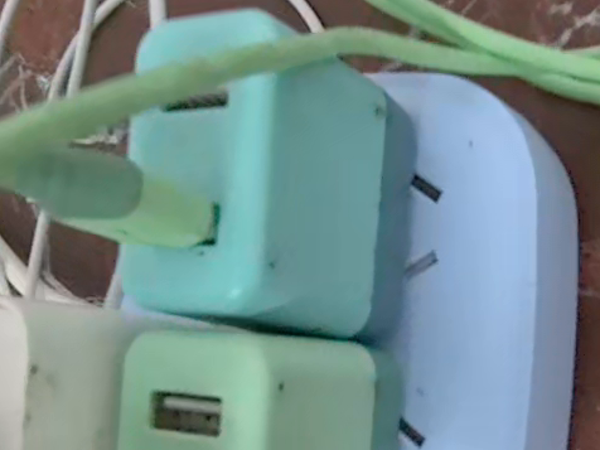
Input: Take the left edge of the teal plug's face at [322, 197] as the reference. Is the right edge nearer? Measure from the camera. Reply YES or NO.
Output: NO
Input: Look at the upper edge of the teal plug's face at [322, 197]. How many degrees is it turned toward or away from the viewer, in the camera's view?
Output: 1 degree away from the viewer.
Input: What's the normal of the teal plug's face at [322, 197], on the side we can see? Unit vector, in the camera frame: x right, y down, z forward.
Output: x=0.81, y=0.01, z=-0.58
